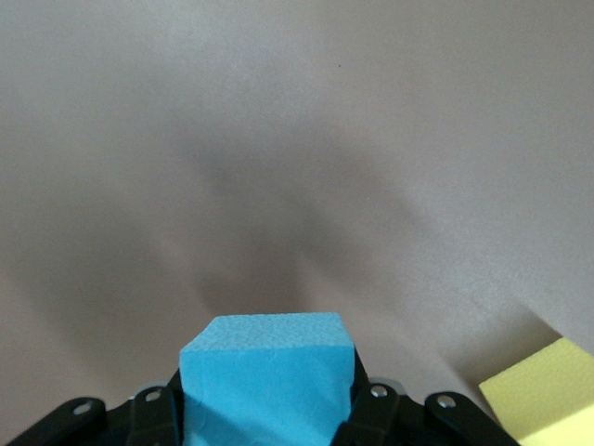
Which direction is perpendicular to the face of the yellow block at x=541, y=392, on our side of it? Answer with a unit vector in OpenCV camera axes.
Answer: x=-0.56, y=-0.82, z=0.09
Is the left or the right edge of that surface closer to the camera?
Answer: The right edge.
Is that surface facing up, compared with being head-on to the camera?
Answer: Yes.
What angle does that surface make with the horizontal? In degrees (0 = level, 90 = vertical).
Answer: 89°.
